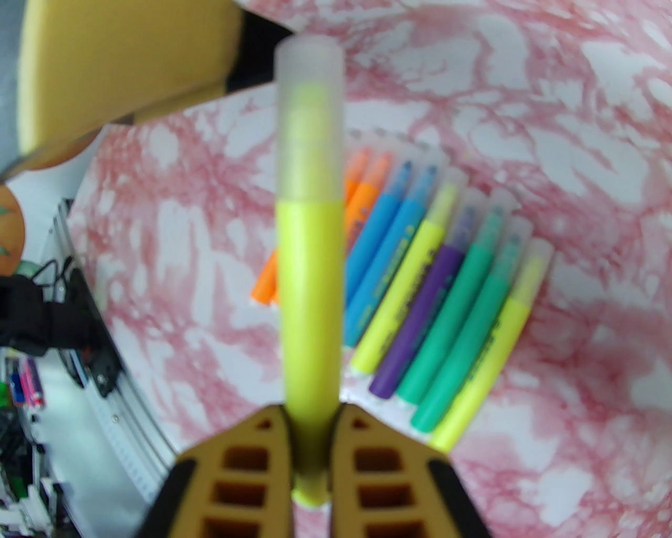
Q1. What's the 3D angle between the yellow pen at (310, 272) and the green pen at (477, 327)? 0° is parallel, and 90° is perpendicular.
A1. 28°

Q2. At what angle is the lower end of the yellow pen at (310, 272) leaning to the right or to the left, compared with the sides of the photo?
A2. 0°

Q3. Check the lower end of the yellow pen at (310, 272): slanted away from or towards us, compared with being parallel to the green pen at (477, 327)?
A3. away

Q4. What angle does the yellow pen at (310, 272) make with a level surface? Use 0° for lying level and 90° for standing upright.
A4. 19°

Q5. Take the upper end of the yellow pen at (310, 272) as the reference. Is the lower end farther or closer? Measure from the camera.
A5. farther

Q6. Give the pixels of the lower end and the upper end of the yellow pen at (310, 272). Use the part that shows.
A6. (312, 506) and (309, 35)

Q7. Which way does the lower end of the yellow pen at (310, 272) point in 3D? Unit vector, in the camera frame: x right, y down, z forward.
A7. [-0.01, 0.97, 0.22]

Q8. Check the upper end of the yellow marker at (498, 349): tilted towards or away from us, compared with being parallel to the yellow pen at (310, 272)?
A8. away

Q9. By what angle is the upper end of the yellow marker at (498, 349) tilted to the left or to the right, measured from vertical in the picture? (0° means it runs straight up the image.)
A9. 28° right

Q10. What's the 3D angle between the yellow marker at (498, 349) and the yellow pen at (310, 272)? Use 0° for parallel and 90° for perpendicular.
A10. 28°

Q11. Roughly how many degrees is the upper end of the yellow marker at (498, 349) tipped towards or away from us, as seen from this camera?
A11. 2° towards

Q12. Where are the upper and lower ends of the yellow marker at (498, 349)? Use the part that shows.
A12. (545, 240) and (435, 449)

